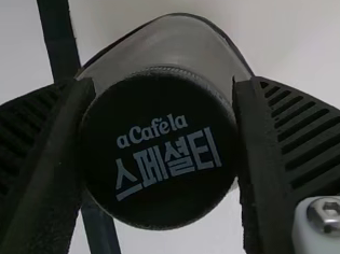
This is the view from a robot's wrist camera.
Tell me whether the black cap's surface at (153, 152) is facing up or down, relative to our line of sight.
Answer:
down
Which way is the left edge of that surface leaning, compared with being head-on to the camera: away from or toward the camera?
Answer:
away
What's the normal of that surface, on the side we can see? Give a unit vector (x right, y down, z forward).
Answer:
x=-0.13, y=0.28, z=-0.95
